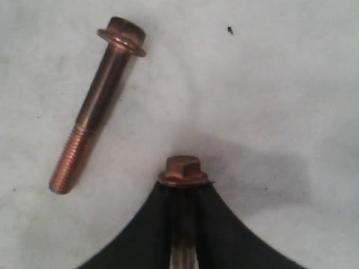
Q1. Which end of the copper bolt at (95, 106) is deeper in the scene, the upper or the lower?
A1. Lower

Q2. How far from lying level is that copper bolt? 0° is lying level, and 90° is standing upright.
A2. 3°

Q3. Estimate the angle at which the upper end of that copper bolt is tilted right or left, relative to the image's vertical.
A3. 23° right

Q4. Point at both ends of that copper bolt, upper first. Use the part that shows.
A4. (130, 22) and (58, 193)

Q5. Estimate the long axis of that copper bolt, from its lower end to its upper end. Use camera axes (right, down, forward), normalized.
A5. x=0.42, y=-0.89, z=-0.16

